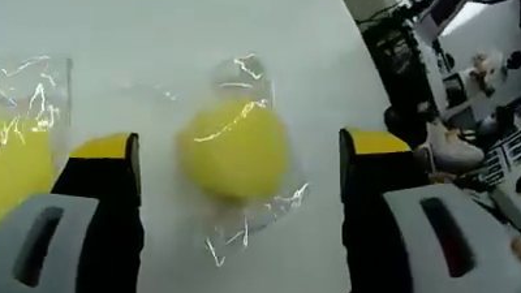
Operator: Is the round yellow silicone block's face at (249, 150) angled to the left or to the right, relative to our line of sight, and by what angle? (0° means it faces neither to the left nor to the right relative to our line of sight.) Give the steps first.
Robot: Normal (right, down, forward): x=0.72, y=-0.09, z=-0.69
Result: 44 degrees to the right
